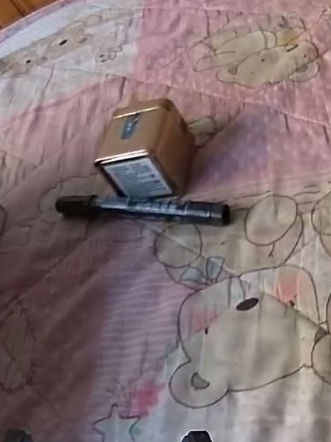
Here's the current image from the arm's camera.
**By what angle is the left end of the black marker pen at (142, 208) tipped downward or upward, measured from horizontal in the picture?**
3° up

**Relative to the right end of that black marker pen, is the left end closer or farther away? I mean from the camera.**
farther away

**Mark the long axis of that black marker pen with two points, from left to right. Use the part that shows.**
(55, 205) and (230, 214)

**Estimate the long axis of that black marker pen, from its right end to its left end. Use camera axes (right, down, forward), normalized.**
x=-0.85, y=-0.06, z=0.52

